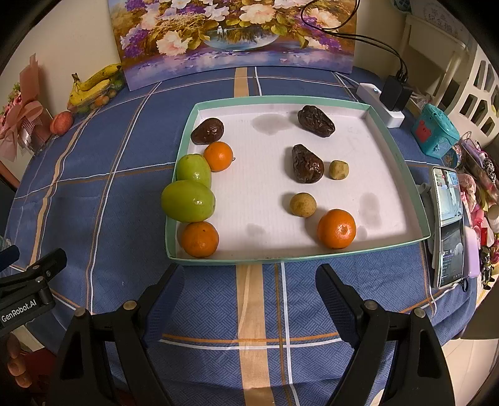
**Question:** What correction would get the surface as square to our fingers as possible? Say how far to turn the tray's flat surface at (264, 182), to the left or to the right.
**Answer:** turn it right by 4 deg

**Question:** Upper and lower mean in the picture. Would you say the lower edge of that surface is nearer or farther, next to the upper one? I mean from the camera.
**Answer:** nearer

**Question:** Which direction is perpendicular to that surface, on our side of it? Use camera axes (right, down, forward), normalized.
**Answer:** (-0.05, -0.44, -0.90)

